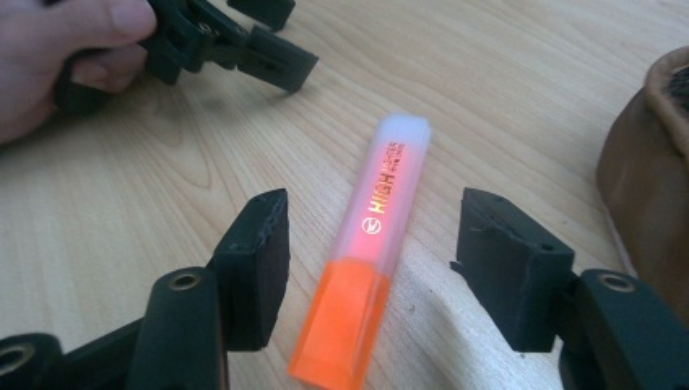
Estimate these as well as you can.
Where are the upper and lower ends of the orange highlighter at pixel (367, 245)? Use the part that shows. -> (408, 114) and (321, 387)
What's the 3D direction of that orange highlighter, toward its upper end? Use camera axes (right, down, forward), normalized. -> [0.31, -0.80, 0.52]
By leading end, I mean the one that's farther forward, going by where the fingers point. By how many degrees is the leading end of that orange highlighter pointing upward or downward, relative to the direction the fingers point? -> Upward by 39 degrees
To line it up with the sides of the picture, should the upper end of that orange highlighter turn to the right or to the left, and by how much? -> Turn it to the left by 18 degrees
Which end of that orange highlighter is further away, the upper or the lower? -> The upper end
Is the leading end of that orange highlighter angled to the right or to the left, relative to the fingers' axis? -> To the right
